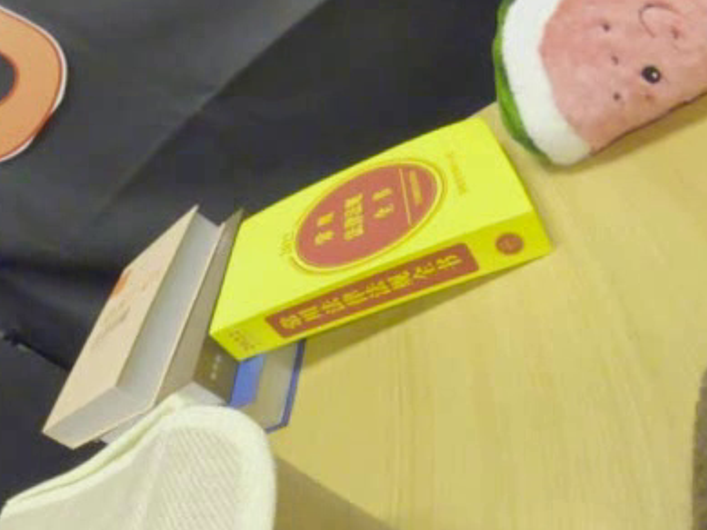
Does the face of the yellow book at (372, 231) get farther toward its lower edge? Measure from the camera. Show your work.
Normal (right, down, forward): [-0.52, -0.68, -0.52]
Result: No.
